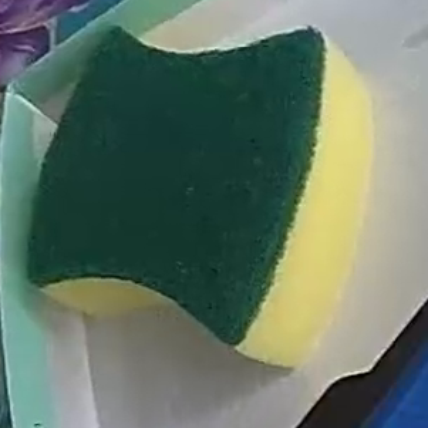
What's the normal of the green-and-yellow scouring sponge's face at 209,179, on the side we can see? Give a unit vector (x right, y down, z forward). x=-0.61, y=-0.36, z=-0.70
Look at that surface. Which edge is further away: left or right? The left edge
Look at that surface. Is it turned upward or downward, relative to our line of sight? Upward
